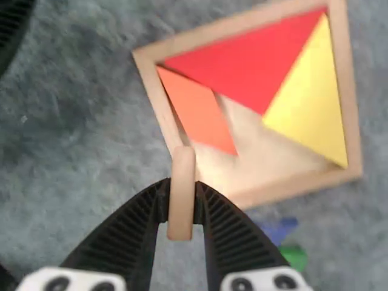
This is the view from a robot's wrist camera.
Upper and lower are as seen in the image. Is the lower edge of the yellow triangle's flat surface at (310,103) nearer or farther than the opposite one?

Farther

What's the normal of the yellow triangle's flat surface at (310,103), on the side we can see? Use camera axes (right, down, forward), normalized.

[0.04, 0.36, -0.93]

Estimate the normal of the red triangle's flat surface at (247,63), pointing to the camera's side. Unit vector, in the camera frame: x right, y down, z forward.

[0.02, 0.34, -0.94]

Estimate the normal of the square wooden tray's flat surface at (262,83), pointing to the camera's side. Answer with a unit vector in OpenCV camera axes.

[0.03, 0.36, -0.93]

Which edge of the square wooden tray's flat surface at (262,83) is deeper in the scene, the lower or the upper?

Lower

